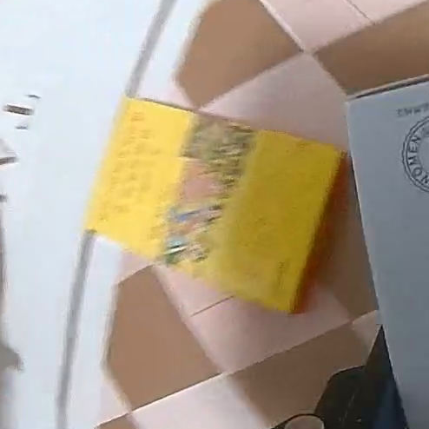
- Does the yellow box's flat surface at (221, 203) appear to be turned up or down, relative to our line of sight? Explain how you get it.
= Normal (right, down, forward): x=-0.49, y=-0.19, z=-0.85
Result: up
